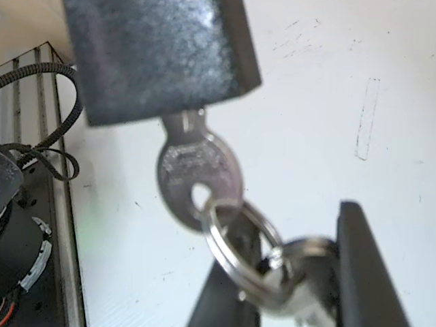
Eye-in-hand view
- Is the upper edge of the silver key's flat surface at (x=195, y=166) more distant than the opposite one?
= No
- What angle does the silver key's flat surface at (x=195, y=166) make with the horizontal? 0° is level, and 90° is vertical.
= 59 deg
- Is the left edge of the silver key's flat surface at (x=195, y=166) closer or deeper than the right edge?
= Deeper
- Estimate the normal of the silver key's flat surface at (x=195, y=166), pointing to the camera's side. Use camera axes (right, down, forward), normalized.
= x=-0.28, y=0.45, z=-0.85
